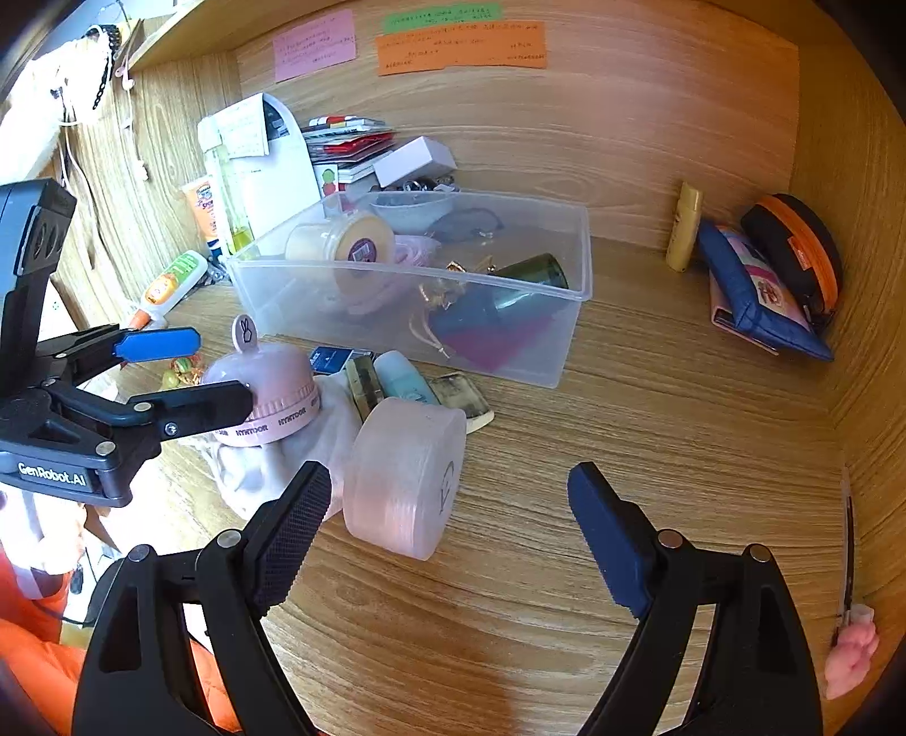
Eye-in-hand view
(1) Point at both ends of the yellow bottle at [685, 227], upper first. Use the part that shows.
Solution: [693, 184] and [675, 270]
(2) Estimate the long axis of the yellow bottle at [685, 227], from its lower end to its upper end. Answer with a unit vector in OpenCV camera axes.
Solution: (-0.07, -0.73, -0.68)
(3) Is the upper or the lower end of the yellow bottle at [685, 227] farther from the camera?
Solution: the lower end
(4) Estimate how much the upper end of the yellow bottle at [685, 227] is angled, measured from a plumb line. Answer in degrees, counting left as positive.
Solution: 1
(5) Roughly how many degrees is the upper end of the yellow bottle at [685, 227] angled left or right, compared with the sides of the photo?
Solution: right by 12°
